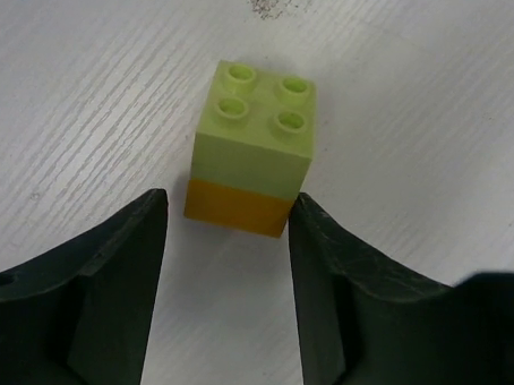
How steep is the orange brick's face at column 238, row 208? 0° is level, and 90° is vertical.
42 deg
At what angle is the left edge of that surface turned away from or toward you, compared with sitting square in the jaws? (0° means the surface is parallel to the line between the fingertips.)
away by 10 deg
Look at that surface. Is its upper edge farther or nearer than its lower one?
nearer
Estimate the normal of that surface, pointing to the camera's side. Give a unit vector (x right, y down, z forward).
x=-0.15, y=0.77, z=-0.62
